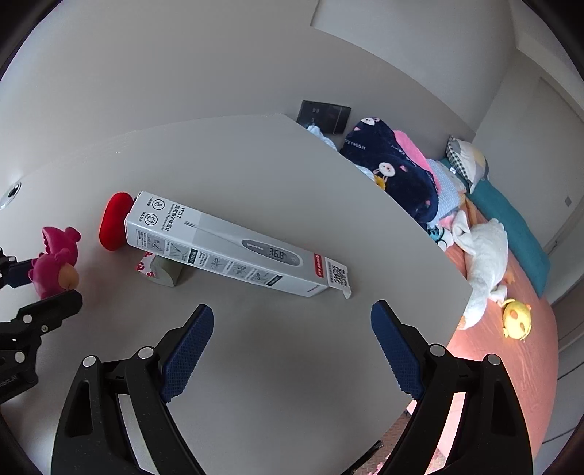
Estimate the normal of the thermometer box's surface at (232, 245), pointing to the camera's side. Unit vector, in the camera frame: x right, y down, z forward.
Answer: [0.52, -0.53, -0.67]
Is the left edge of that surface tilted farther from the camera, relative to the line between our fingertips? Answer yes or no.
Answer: No.
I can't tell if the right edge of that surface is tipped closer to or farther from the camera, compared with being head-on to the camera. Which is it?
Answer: Farther.
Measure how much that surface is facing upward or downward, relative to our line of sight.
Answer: Up by 32°.
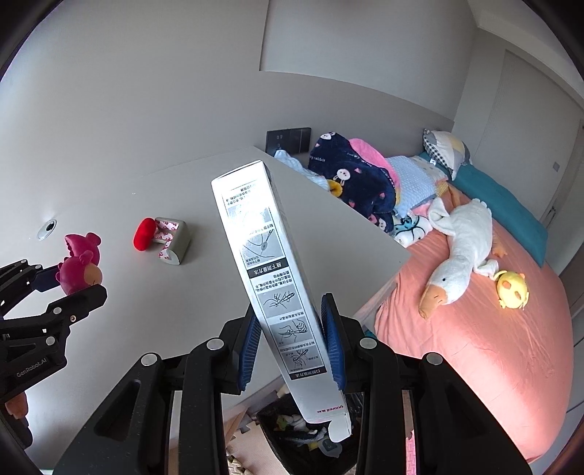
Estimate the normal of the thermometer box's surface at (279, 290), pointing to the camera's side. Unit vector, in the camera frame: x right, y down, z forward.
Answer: [-0.08, 0.03, -1.00]
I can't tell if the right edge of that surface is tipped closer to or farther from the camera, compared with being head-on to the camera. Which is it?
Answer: Closer.
